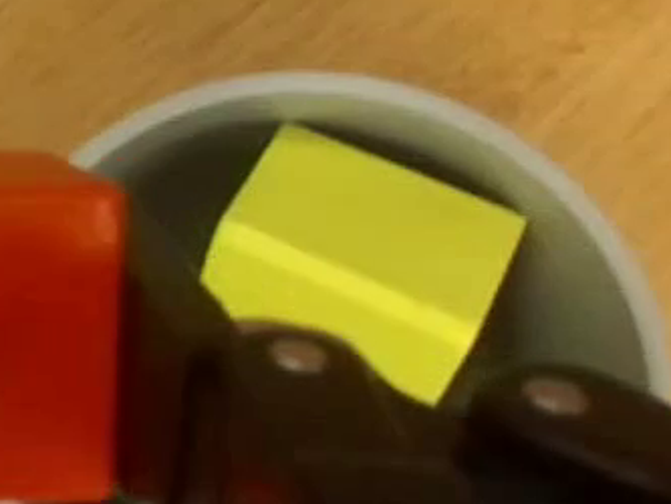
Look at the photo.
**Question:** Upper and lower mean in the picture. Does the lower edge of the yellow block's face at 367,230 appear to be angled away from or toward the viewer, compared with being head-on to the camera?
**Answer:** Toward

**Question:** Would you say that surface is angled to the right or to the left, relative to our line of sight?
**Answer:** Right

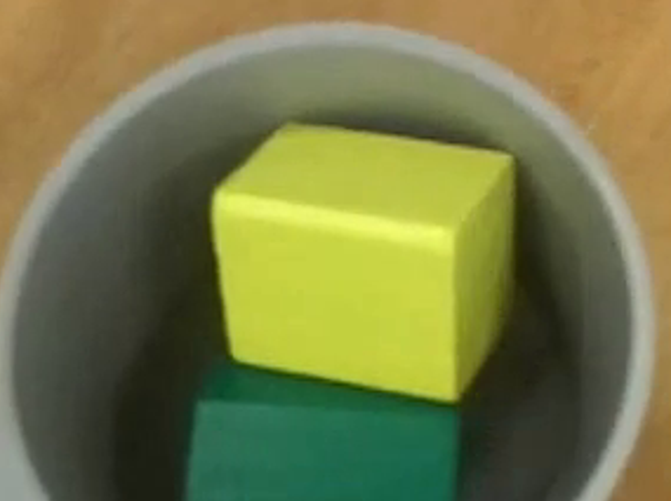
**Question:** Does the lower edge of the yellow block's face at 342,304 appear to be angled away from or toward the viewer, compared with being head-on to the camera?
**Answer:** Away

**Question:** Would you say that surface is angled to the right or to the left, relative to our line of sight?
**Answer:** Left

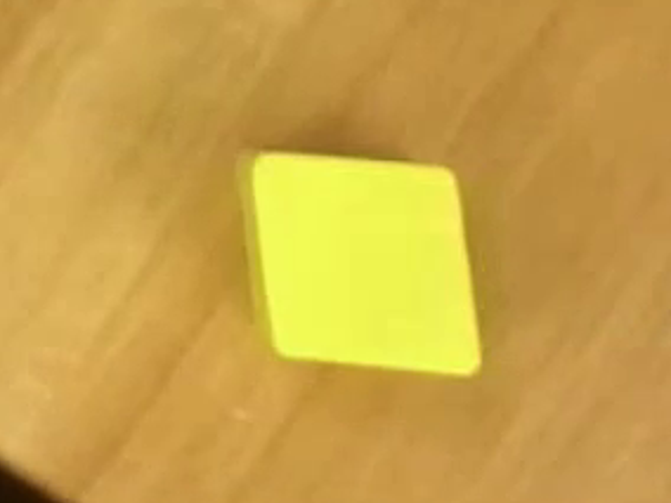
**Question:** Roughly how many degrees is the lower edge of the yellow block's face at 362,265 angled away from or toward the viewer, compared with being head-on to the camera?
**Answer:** Away by 5 deg

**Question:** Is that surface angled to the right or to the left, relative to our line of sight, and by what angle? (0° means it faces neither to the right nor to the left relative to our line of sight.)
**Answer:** Right by 8 deg

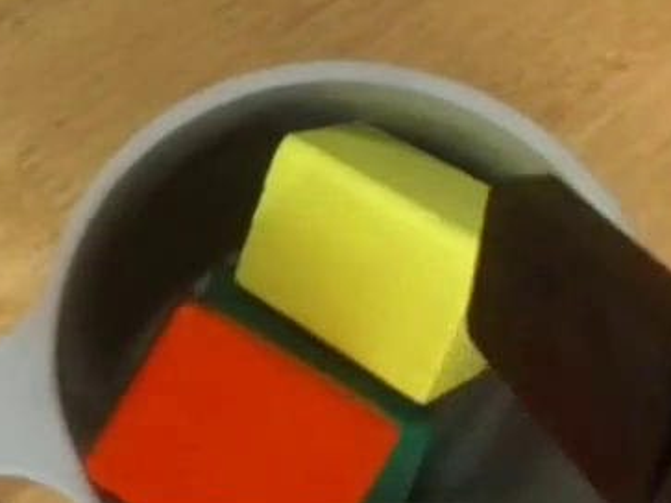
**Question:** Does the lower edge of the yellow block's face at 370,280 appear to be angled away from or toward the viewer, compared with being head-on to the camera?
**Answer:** Away

